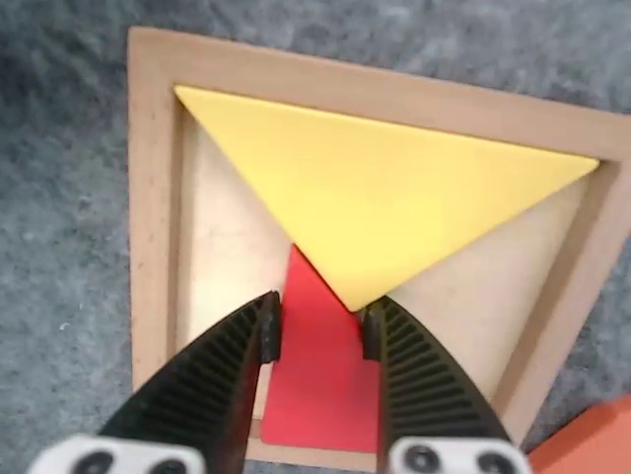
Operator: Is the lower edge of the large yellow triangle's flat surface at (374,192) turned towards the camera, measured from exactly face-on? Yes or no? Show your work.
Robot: Normal (right, down, forward): (-0.01, 0.41, -0.91)
Result: No
